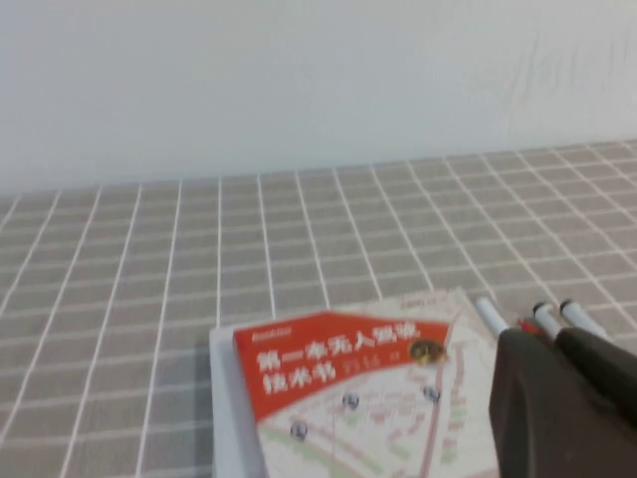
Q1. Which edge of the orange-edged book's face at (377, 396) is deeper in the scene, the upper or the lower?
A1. Upper.

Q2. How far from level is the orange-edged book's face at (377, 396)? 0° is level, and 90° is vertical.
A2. 1°.

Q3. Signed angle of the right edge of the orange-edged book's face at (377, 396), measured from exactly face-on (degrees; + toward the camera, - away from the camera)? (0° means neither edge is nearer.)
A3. 0

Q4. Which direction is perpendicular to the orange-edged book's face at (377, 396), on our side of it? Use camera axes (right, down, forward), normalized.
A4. (-0.06, -0.85, -0.52)

